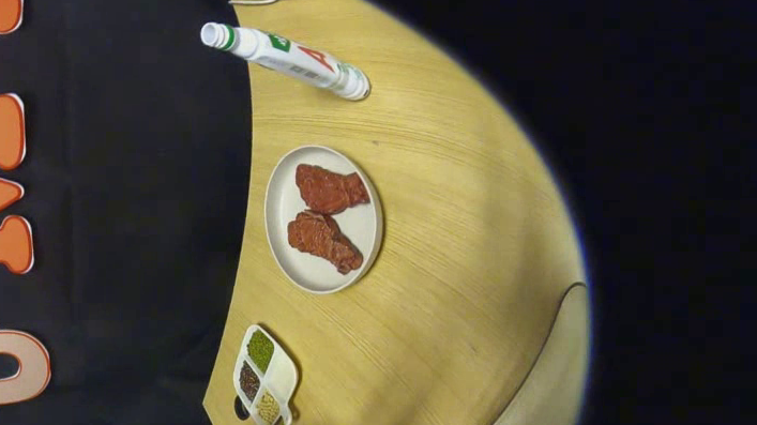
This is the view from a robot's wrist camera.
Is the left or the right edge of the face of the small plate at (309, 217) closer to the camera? Right
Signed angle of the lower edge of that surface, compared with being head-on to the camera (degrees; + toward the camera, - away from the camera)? 1
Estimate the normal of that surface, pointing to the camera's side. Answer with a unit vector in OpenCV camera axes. [-0.59, -0.06, -0.80]
